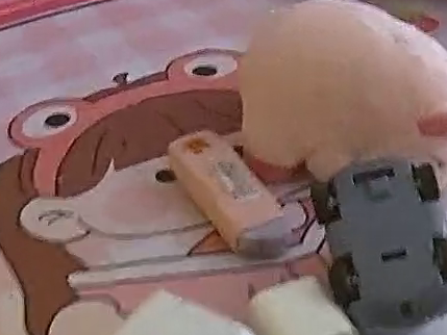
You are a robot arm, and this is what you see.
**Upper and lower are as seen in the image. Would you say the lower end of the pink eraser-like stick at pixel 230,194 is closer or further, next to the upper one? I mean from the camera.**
Closer.

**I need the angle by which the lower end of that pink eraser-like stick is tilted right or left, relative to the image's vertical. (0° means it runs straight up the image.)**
39° right.

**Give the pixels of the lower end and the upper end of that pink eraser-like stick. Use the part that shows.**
279,253 and 182,134

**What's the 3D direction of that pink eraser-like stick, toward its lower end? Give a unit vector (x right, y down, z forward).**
[0.48, 0.59, -0.66]

